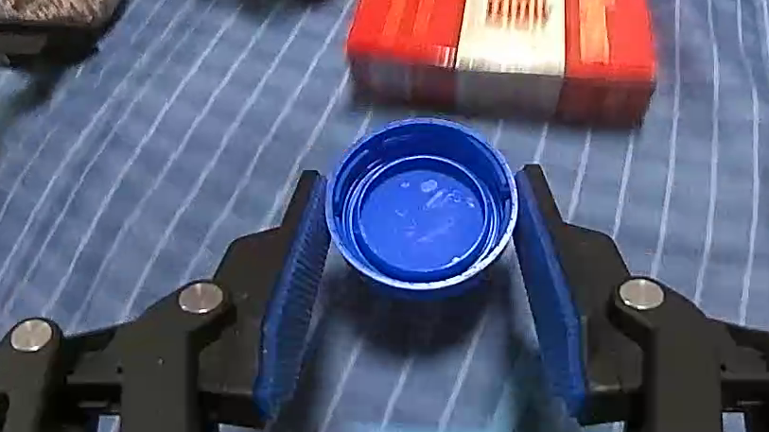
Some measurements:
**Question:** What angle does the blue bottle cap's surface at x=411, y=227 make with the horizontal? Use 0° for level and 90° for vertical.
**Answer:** 2 degrees

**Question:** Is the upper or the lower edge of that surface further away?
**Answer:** the upper edge

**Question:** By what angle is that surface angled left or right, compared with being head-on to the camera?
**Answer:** left by 3 degrees

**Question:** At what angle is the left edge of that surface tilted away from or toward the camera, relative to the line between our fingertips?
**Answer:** away from the camera by 2 degrees

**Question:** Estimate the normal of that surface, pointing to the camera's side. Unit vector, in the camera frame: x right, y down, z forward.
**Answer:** x=-0.09, y=-0.41, z=-0.91

